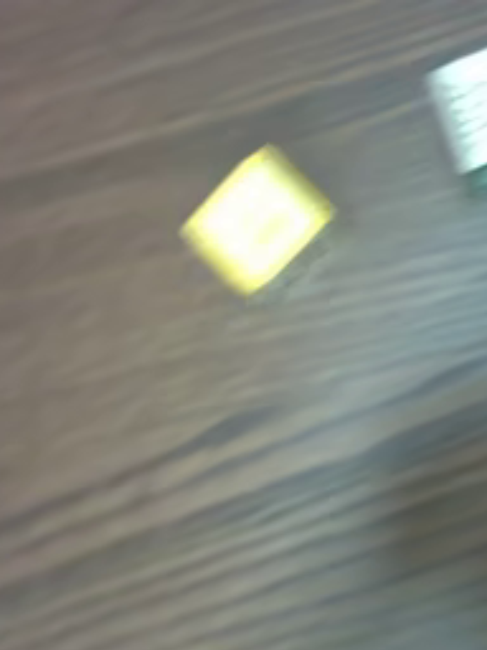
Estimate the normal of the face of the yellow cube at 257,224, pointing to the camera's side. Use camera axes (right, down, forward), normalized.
(-0.31, -0.08, -0.95)
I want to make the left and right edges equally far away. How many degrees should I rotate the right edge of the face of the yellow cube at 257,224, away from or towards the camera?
Turn it away from the camera by 17 deg
